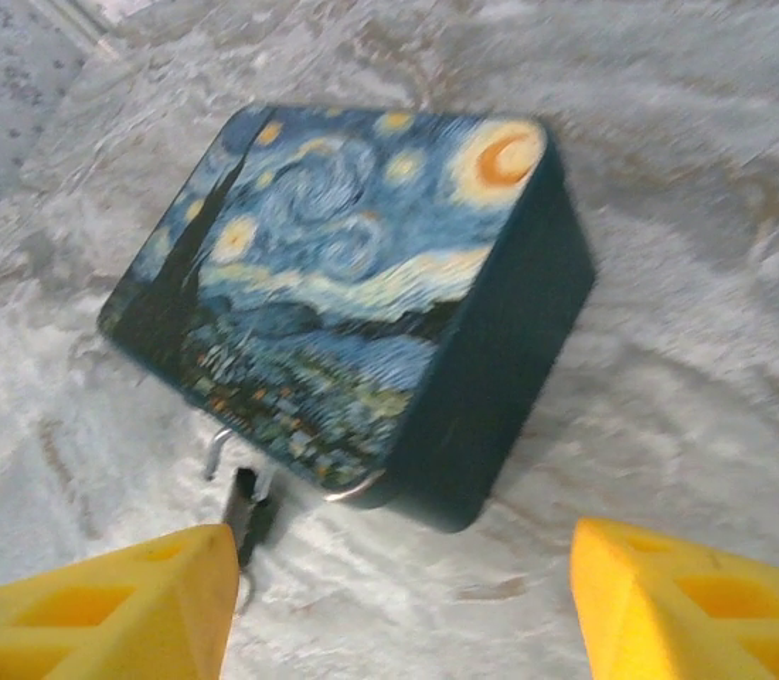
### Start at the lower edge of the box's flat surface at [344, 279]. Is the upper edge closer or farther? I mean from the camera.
Farther.

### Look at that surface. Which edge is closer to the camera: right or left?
Right.

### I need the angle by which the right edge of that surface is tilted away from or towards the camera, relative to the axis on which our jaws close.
Towards by 28°.

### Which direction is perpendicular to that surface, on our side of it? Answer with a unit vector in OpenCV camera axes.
(-0.49, -0.42, -0.77)

